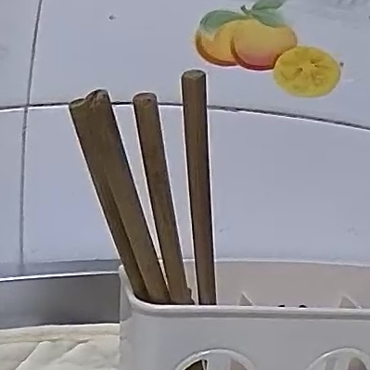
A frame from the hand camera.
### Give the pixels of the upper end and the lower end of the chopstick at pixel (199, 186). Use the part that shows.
(193, 69) and (208, 304)

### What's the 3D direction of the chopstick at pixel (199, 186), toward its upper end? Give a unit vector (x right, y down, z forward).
[-0.09, -0.82, -0.57]

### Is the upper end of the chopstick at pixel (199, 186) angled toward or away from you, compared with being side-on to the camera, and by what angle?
toward me by 37 deg

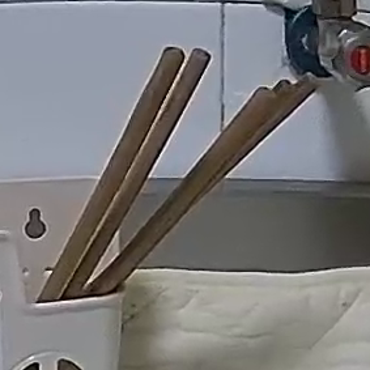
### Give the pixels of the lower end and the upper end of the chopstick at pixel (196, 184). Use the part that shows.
(90, 300) and (302, 69)

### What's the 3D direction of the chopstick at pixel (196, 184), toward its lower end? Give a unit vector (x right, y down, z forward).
[-0.60, 0.66, 0.45]

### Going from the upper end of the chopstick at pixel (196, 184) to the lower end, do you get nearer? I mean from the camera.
no

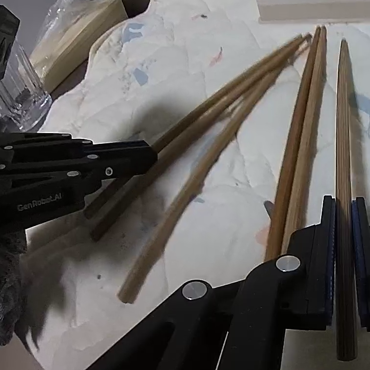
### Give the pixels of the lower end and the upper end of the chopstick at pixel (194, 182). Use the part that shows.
(124, 303) and (277, 67)

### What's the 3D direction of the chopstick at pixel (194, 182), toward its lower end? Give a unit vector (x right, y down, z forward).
[-0.55, 0.79, -0.28]

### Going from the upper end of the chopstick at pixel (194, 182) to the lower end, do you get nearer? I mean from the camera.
yes

